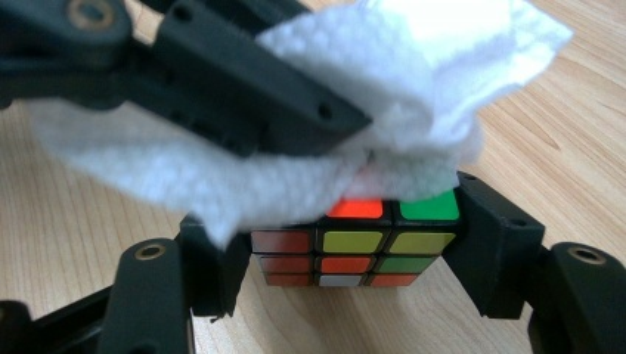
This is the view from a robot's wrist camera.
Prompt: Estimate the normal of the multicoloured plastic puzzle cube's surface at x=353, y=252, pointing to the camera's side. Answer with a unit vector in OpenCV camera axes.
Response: [0.00, 0.83, -0.56]

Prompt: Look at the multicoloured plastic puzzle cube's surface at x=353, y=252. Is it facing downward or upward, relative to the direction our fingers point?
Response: downward

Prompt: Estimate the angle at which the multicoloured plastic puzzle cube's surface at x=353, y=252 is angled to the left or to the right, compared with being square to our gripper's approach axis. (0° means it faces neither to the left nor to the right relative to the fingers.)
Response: 0°

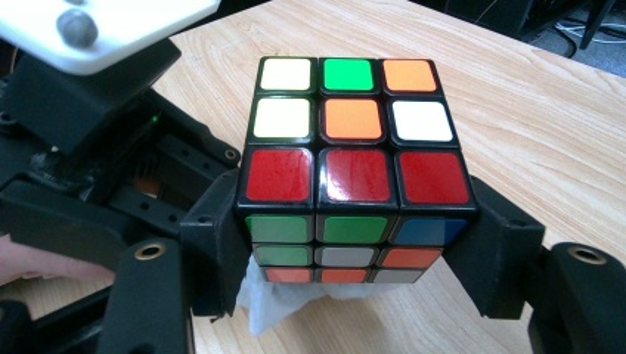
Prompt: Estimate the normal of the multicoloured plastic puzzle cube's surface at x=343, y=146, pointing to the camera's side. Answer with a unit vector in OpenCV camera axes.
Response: [0.02, -0.52, -0.86]

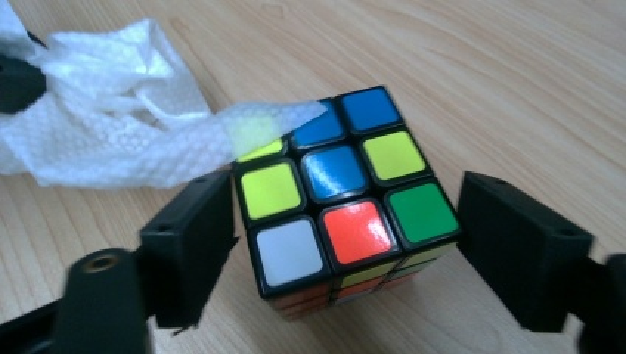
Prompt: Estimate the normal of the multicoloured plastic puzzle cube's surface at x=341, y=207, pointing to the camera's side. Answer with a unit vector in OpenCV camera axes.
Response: [0.05, -0.41, -0.91]

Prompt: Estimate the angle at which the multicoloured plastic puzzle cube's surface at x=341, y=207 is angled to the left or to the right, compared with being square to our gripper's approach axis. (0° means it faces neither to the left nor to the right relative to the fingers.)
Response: 3° to the right

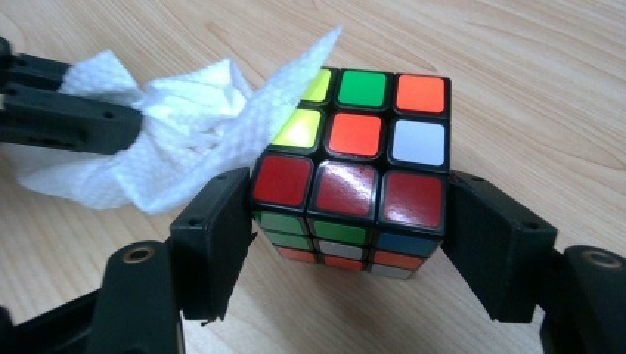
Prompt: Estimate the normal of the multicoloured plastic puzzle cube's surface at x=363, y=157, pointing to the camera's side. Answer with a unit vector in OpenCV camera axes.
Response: [-0.09, -0.44, -0.90]

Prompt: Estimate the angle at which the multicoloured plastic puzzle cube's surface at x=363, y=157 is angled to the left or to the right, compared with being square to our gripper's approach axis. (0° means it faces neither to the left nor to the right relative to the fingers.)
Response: 8° to the left

